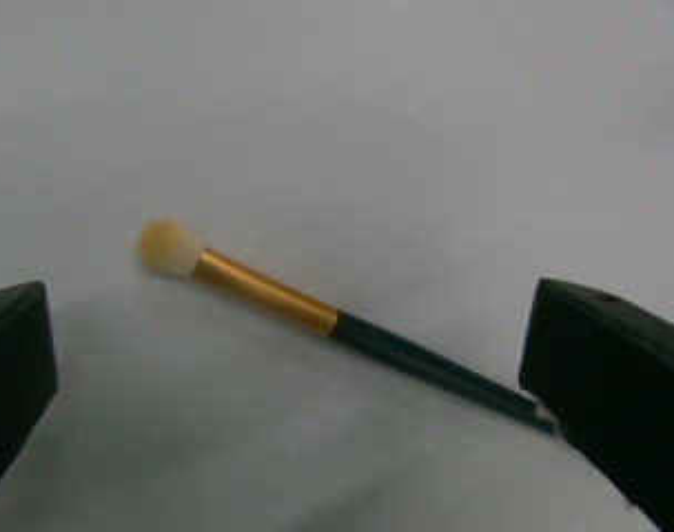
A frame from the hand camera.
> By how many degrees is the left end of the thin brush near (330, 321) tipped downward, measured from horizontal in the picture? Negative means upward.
-25
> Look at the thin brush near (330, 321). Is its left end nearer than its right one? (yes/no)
Yes
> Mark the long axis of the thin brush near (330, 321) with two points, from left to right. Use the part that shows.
(142, 234) and (556, 425)
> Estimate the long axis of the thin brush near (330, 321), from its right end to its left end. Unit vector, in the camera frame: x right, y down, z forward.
(-0.84, -0.42, -0.33)
